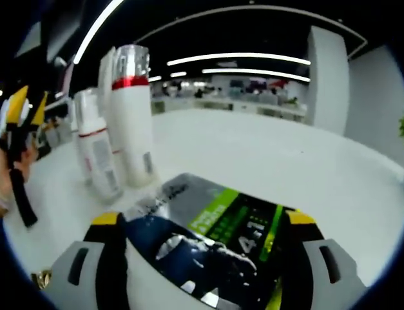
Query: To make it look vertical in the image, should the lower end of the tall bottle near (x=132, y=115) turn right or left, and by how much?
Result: turn it 5° left
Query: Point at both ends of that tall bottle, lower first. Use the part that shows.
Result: (x=145, y=185) and (x=132, y=44)
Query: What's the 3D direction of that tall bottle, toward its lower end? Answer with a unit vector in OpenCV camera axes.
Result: (0.03, 0.93, 0.36)
